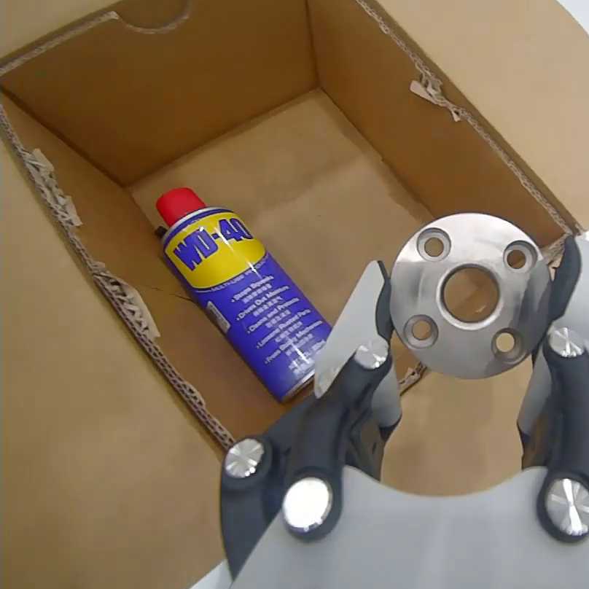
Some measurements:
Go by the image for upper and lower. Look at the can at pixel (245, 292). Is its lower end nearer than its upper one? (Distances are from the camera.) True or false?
true
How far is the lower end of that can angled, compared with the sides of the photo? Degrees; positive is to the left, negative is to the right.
-37
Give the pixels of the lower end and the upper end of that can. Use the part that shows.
(312, 381) and (171, 190)
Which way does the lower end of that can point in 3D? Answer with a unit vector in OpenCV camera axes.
(0.56, 0.79, -0.24)
